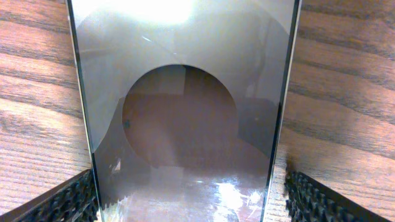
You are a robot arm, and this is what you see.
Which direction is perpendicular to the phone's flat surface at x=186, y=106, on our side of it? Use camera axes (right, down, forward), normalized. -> (-0.02, 0.32, -0.95)
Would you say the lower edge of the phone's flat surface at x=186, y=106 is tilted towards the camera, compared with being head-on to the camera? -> No
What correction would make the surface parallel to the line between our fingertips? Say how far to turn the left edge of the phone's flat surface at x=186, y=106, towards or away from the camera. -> Turn it 1 degree towards the camera
